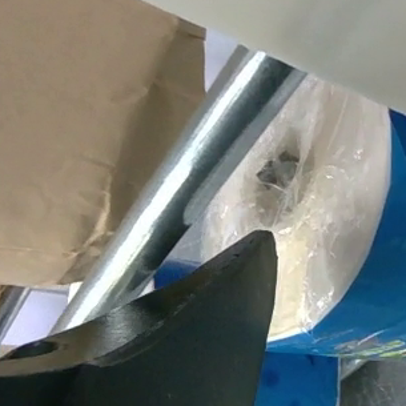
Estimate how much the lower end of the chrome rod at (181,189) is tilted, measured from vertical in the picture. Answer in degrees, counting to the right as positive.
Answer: -36
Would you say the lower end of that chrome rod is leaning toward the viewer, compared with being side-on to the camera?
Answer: No.
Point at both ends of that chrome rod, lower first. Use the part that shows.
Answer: (71,341) and (278,54)
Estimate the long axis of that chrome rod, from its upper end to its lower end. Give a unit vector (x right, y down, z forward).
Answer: (-0.44, 0.61, 0.66)
